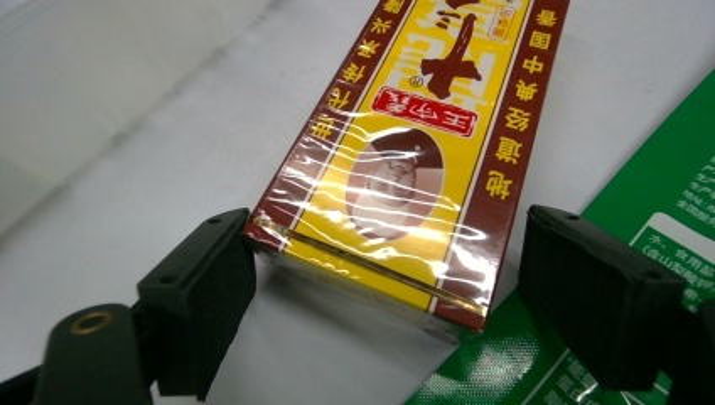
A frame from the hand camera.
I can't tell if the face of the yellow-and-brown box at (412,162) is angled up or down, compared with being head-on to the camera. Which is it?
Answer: up
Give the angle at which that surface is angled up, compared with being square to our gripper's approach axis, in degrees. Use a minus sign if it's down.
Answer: 42
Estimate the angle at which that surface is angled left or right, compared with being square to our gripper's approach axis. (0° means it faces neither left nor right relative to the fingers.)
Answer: 4° left
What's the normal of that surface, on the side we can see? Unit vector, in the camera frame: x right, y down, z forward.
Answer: x=-0.04, y=-0.42, z=-0.91
